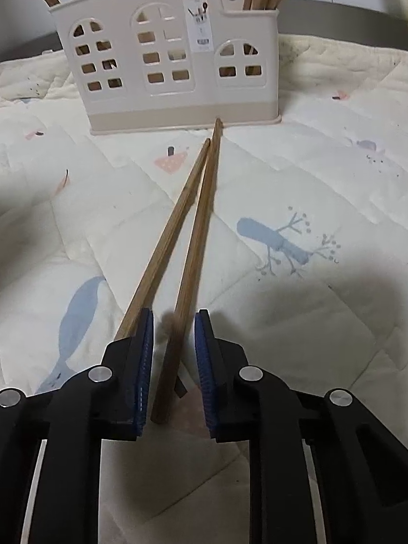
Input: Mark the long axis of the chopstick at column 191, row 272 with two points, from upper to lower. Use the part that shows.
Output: column 220, row 118 and column 157, row 423
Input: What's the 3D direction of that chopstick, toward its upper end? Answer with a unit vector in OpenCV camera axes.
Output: (0.14, -0.82, 0.55)
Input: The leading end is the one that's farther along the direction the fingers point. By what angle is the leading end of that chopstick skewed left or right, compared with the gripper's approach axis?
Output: right by 15°
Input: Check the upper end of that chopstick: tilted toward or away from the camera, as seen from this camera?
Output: away from the camera
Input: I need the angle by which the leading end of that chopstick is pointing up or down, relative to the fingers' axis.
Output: up by 37°
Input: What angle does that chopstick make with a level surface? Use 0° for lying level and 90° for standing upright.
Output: 1°
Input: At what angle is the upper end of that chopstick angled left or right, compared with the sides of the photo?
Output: right by 12°
